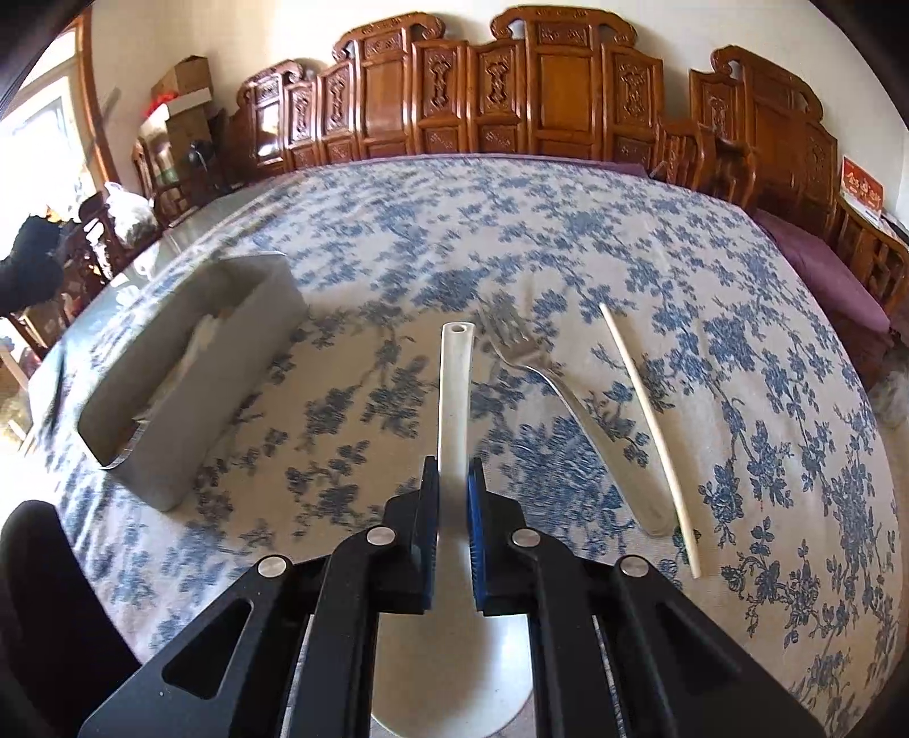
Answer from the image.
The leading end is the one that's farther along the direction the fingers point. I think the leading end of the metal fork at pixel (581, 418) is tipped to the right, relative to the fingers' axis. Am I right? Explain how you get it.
Ends: upper (486, 305); lower (667, 536)
Axis, lower to upper (right, down, forward): x=-0.39, y=-0.64, z=0.67
Fingers: x=-0.01, y=-0.22, z=0.98
Result: No.
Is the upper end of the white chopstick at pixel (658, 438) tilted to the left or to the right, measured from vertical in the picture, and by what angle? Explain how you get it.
Ends: upper (599, 303); lower (697, 578)
Result: To the left by 19 degrees.
